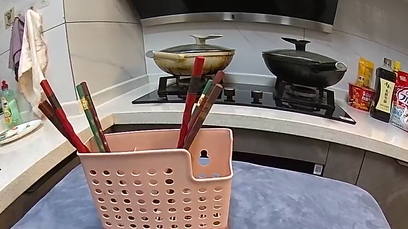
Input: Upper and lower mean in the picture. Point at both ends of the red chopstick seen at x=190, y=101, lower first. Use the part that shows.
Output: x=179, y=148 and x=200, y=55
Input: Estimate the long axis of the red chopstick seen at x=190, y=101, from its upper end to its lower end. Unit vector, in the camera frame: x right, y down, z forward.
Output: x=-0.23, y=0.88, z=0.41
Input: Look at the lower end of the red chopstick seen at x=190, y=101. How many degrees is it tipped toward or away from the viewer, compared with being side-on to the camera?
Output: 23 degrees away from the viewer.
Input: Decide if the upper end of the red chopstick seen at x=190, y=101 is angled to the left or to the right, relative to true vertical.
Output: To the right.
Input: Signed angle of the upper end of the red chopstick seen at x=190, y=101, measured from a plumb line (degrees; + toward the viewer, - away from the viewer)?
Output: 9
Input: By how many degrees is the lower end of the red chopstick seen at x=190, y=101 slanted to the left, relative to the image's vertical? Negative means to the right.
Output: 13
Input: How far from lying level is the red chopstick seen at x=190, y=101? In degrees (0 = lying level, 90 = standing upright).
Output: 74 degrees.
